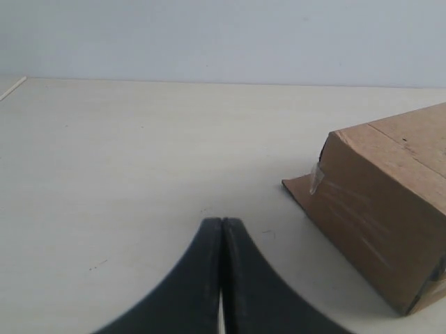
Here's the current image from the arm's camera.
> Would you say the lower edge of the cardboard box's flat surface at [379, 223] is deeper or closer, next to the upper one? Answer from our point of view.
deeper
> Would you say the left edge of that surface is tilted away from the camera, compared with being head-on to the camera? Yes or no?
yes
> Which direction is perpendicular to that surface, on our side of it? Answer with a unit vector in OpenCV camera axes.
[-0.91, 0.17, -0.39]
